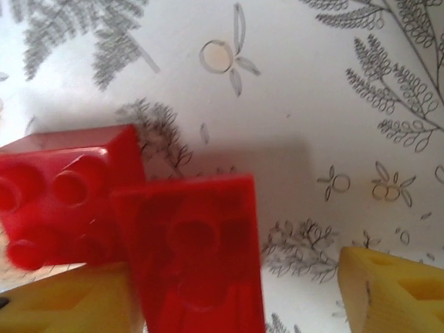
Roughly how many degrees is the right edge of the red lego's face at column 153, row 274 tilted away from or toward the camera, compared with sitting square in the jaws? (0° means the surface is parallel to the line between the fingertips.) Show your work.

Normal (right, down, forward): (-0.04, 0.35, -0.94)
Line between the fingertips: (1.00, -0.02, -0.07)
Result: away by 1°

